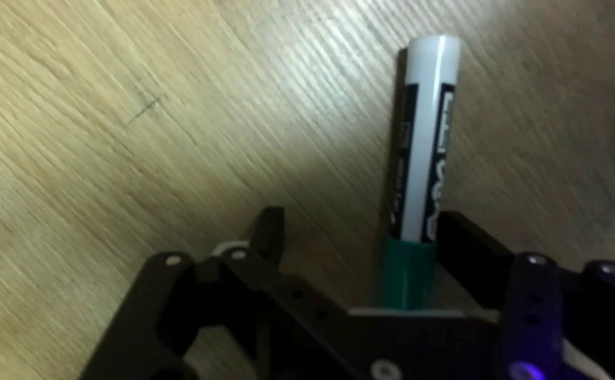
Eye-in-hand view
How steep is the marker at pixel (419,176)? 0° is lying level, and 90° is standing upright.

1°.

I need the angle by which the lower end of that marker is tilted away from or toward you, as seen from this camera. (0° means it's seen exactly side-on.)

Away by 5°.

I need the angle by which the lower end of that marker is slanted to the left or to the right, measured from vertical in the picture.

Left by 7°.

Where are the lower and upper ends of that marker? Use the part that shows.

(402,310) and (436,35)

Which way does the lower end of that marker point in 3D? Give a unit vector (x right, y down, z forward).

[-0.08, 0.99, 0.13]

